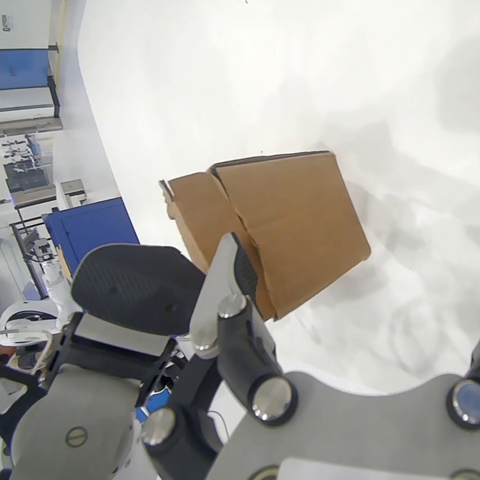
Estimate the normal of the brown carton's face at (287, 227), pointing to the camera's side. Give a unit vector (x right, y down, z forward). x=0.36, y=-0.18, z=-0.91
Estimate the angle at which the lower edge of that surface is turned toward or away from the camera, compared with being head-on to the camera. Toward by 14°
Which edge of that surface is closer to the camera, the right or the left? Left
